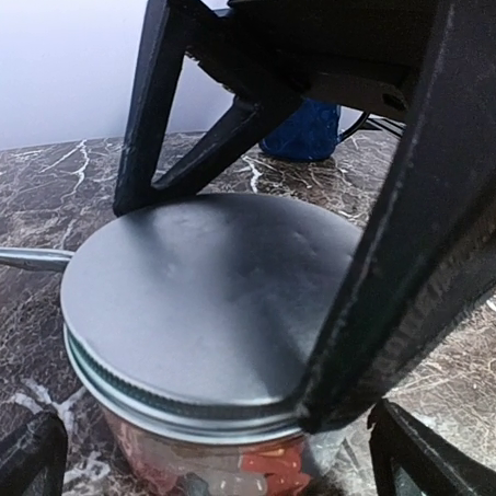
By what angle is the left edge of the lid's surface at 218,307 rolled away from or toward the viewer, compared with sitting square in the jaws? Toward the viewer by 1°
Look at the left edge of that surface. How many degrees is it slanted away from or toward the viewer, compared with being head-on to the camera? 0°
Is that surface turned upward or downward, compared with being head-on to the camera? Upward
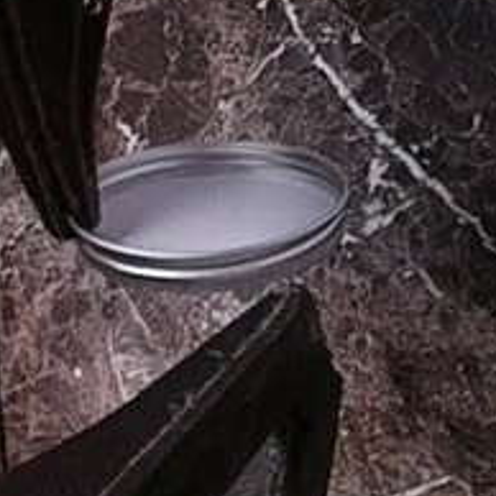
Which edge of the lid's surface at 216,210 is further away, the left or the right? The left edge
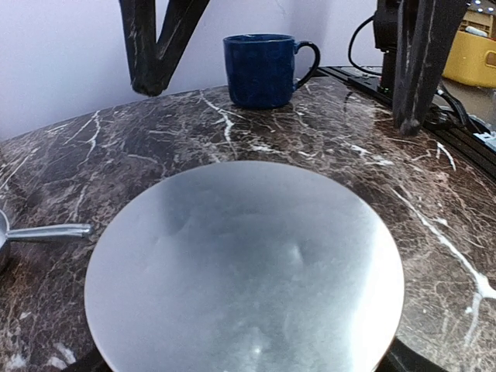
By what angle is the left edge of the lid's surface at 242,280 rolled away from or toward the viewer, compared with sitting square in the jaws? Away from the viewer by 1°
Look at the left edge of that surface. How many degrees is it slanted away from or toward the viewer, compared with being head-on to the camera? Away from the viewer by 3°
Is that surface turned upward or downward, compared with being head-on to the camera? Upward
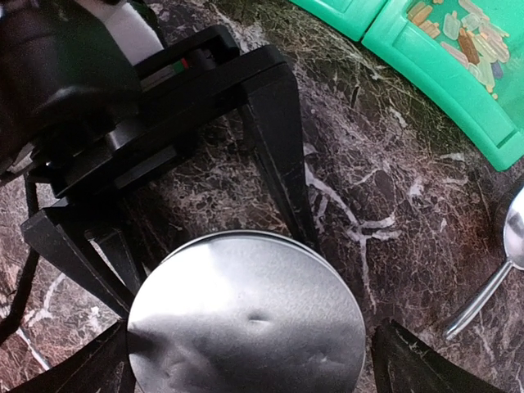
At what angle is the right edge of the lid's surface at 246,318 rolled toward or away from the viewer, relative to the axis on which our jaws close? Toward the viewer by 2°
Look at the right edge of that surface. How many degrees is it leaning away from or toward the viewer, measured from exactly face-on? Toward the viewer by 4°
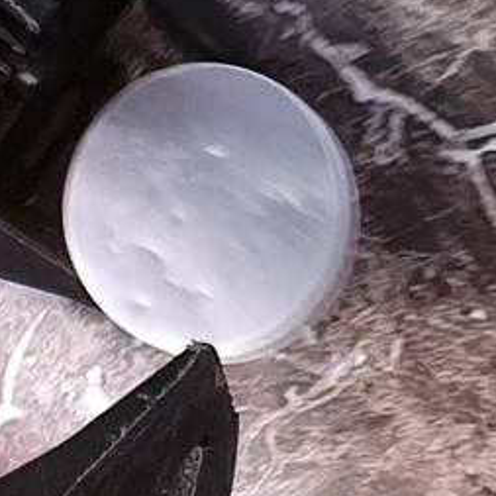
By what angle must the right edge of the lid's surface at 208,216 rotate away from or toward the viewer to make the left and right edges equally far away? Turn it away from the viewer by 15°
